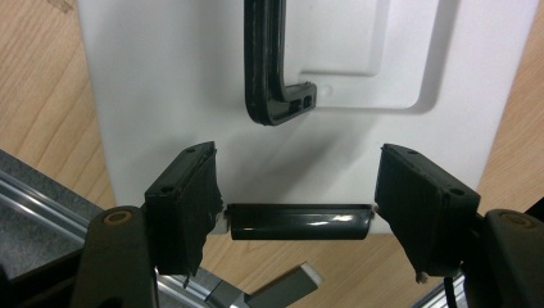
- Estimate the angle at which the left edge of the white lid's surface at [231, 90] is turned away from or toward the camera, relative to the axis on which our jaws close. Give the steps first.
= Normal (right, down, forward): [0.07, 0.32, -0.94]
Line between the fingertips: [1.00, 0.00, 0.00]
Result: Toward by 4 degrees
